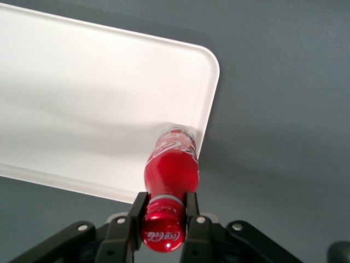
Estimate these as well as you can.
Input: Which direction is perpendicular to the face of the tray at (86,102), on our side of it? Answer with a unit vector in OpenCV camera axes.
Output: [-0.06, 0.31, -0.95]
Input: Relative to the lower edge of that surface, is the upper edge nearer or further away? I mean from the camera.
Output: Nearer.
